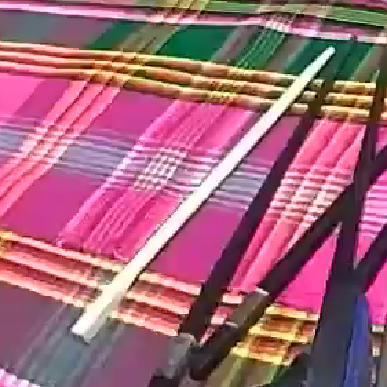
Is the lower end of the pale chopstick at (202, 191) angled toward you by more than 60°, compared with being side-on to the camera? no
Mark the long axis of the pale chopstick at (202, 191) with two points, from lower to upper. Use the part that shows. (75, 335) and (332, 49)
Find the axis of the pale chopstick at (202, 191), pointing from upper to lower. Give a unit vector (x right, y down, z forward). [-0.56, 0.61, -0.56]
